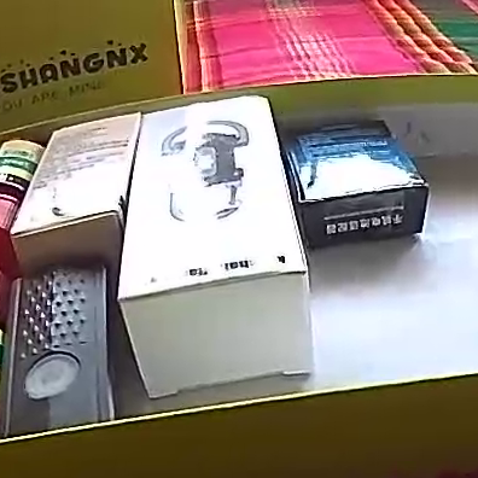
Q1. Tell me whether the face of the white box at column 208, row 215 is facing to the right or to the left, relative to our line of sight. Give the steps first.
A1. Normal (right, down, forward): x=-0.10, y=-0.84, z=-0.53
Result: to the left

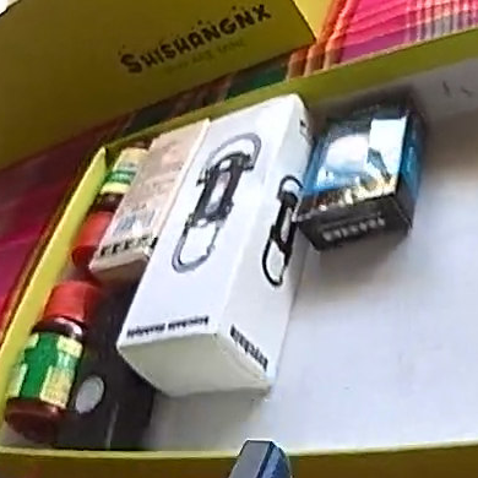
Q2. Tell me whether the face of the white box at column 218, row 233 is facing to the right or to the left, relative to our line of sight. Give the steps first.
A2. Normal (right, down, forward): x=-0.54, y=-0.63, z=-0.56
Result: to the left

